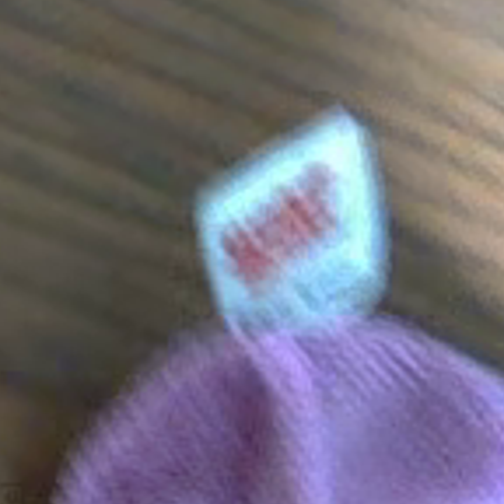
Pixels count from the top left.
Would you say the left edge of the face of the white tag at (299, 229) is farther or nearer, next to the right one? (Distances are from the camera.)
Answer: nearer
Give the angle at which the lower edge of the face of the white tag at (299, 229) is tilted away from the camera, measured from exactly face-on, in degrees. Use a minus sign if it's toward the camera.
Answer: -6
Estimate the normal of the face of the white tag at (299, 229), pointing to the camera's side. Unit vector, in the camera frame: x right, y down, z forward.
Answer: (0.59, -0.07, -0.80)
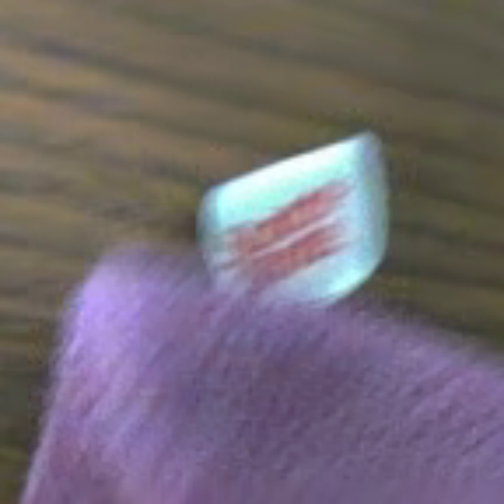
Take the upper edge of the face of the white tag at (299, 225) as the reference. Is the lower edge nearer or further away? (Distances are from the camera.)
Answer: nearer
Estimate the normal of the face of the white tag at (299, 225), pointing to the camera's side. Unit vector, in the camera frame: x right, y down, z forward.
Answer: (0.10, -0.22, -0.97)
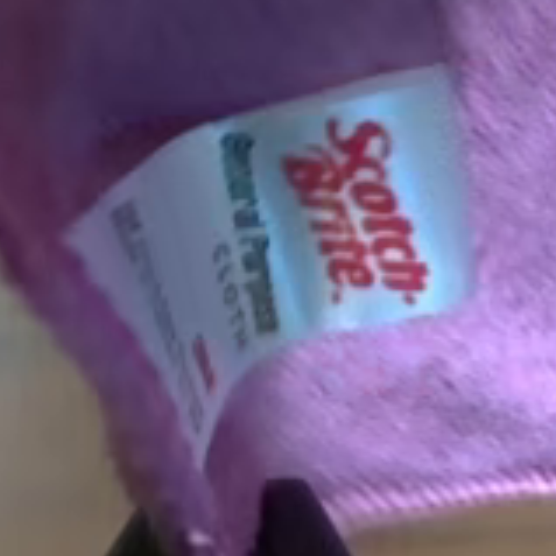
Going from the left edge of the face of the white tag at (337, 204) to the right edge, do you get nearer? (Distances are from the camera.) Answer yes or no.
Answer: no
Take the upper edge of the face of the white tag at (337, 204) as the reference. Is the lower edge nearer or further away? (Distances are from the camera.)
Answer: further away
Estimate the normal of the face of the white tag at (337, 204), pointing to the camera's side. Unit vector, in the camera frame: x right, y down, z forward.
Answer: (0.29, 0.67, -0.69)
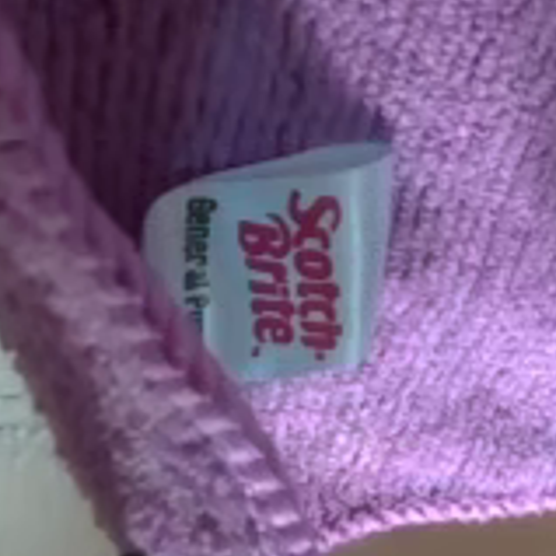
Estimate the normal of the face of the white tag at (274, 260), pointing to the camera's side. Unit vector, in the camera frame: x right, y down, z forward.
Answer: (0.28, 0.67, -0.69)
